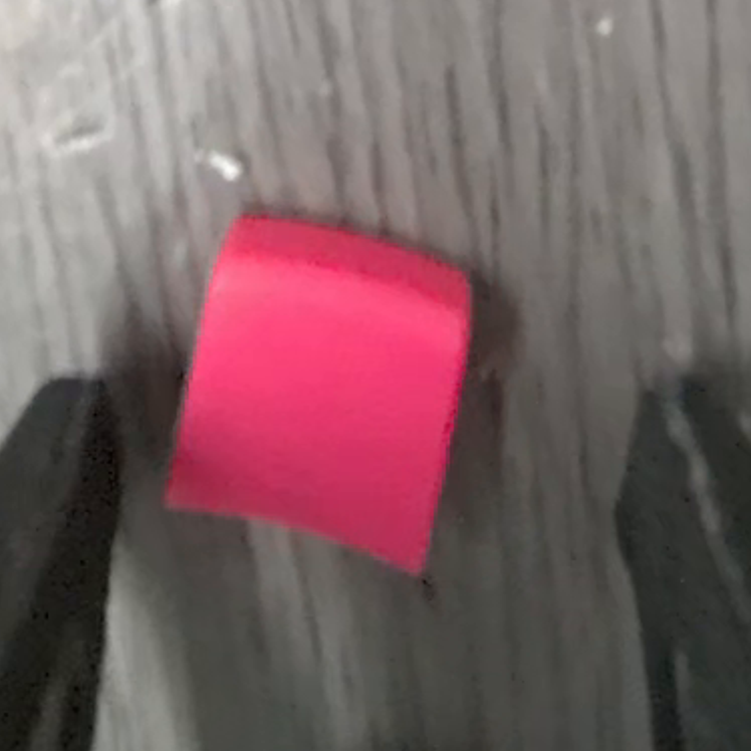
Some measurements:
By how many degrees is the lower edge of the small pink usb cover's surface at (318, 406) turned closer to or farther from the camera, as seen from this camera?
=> Farther from the camera by 29 deg
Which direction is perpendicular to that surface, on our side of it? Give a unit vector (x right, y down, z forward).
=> x=-0.10, y=0.47, z=-0.87
